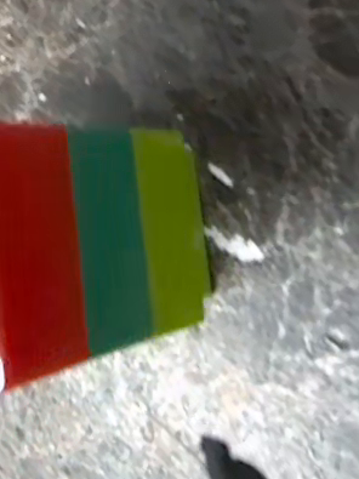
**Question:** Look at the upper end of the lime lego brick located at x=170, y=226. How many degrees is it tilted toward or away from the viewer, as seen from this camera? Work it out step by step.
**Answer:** Ends: upper x=156, y=126; lower x=186, y=331
Axis, lower to upper (right, down, forward): [-0.13, -0.97, -0.18]
Result: toward the viewer by 10 degrees

